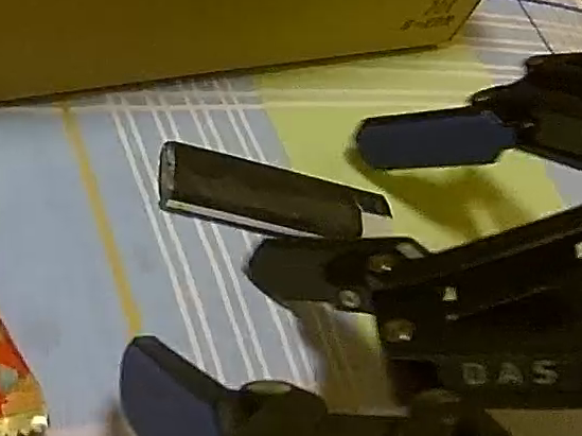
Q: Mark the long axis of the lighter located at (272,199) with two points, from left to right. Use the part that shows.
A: (155,176) and (388,222)
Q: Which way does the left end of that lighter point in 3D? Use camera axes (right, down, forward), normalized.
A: [-0.88, -0.17, -0.43]
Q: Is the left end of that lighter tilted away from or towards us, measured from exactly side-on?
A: Towards
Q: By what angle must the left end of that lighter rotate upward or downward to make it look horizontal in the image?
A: Turn it 11 degrees down
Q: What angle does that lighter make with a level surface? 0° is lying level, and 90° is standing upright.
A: 2 degrees
